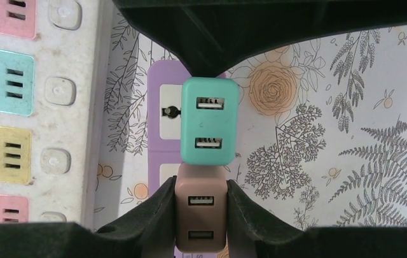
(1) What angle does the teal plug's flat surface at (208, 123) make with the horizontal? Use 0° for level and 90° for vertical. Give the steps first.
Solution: Normal (right, down, forward): [0.07, 0.13, -0.99]
Up: [0.14, 0.13, -0.98]
Result: 4 degrees.
